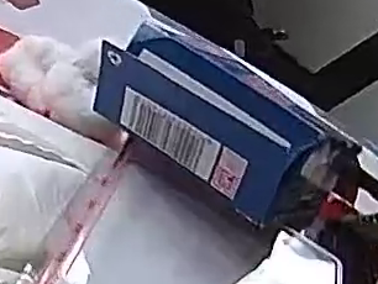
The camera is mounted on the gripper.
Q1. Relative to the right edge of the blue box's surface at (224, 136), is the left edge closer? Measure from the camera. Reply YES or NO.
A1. NO

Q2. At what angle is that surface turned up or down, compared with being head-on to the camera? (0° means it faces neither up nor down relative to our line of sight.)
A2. Down by 17 degrees

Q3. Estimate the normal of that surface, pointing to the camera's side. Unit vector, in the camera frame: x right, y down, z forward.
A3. x=-0.41, y=0.28, z=-0.87

